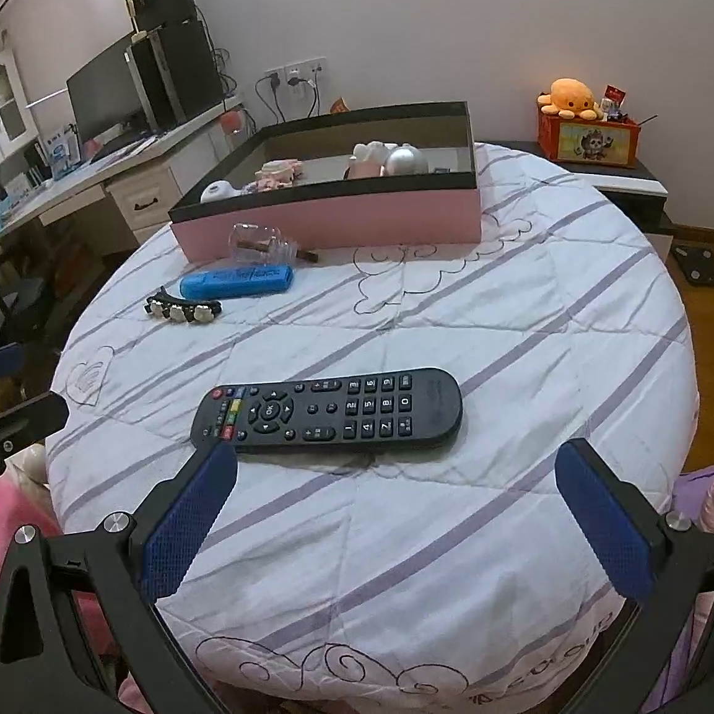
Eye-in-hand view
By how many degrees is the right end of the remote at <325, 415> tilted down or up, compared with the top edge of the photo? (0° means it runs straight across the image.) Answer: 4 degrees up
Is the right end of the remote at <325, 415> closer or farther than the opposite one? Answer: Closer
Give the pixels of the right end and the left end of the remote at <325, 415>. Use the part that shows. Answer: <462, 402> and <189, 421>
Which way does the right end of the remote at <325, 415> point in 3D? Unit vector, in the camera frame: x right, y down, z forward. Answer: [0.97, -0.11, -0.23]
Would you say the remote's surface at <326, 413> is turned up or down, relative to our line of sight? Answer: Up
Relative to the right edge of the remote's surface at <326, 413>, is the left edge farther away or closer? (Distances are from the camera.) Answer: Farther away
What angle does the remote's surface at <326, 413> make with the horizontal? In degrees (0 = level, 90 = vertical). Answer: 3 degrees
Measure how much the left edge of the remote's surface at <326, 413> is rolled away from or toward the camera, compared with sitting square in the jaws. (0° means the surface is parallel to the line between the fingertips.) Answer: 11 degrees away
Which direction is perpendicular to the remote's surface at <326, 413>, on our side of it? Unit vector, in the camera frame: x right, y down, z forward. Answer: [-0.26, -0.64, -0.72]
